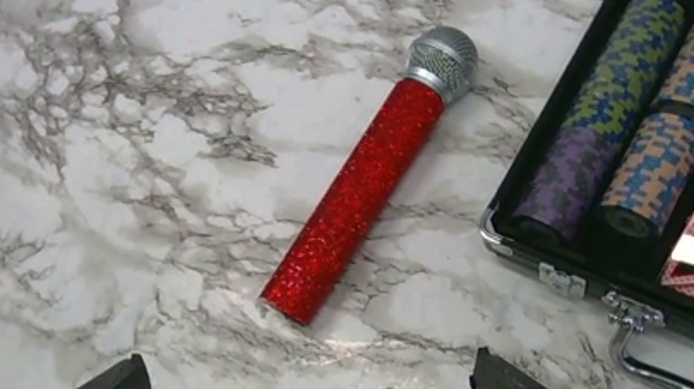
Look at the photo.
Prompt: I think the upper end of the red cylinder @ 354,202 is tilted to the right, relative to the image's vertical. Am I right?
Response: yes

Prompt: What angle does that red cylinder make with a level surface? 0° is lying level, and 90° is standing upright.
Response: 1°

